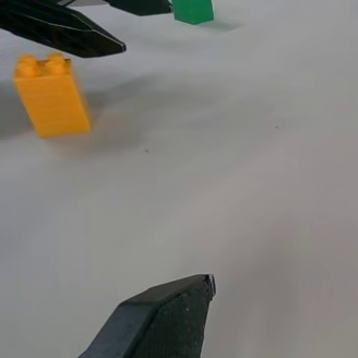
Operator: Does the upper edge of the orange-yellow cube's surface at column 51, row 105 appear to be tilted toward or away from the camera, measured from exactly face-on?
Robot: Toward the camera.
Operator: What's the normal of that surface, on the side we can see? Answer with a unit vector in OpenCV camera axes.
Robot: (0.08, 0.54, -0.84)
